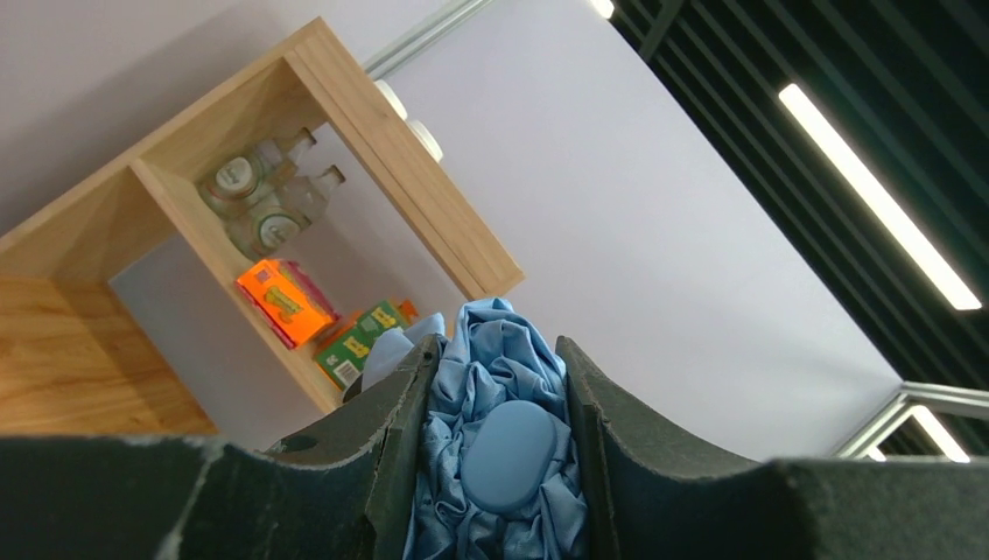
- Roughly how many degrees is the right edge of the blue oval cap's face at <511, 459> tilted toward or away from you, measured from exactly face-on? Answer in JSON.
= {"direction": "toward", "degrees": 6}
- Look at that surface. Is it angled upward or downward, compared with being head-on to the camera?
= up
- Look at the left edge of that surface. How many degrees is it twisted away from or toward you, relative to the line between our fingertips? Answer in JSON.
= {"direction": "away", "degrees": 7}
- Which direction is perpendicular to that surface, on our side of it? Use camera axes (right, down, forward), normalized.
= x=-0.13, y=-0.63, z=-0.77
